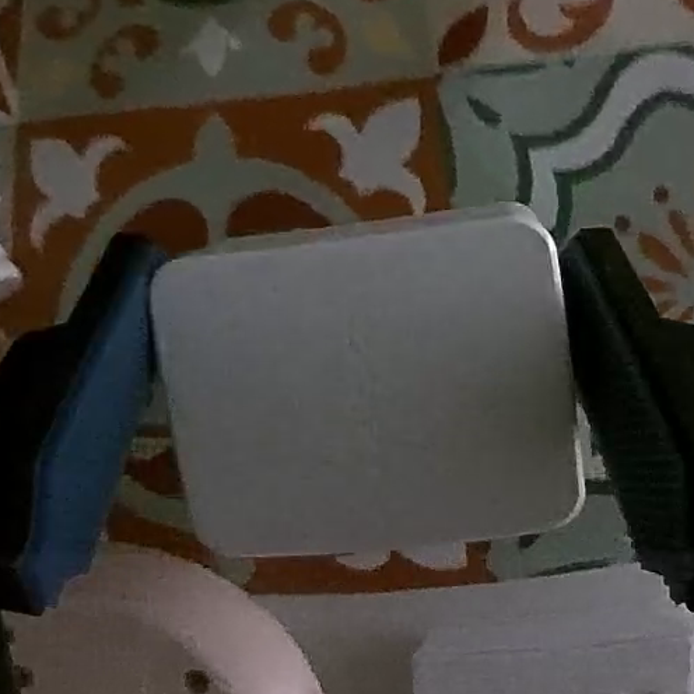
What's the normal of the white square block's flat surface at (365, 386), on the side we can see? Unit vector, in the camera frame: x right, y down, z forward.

[-0.12, 0.16, -0.98]

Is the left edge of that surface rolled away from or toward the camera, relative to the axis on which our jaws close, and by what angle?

away by 6 degrees

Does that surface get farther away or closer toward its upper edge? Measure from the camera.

closer

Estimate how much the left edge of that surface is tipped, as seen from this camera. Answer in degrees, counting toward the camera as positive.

-6

